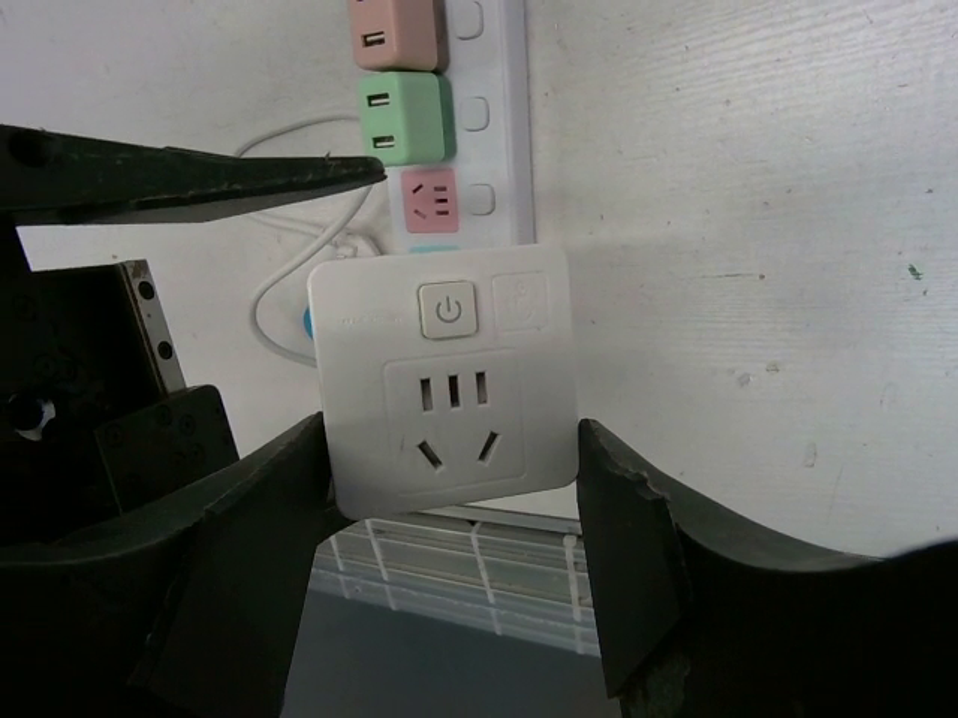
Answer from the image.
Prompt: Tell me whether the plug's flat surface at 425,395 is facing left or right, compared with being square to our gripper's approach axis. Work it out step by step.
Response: Normal (right, down, forward): x=0.19, y=0.13, z=-0.97
Fingers: x=0.01, y=-0.77, z=0.64
Result: Right.

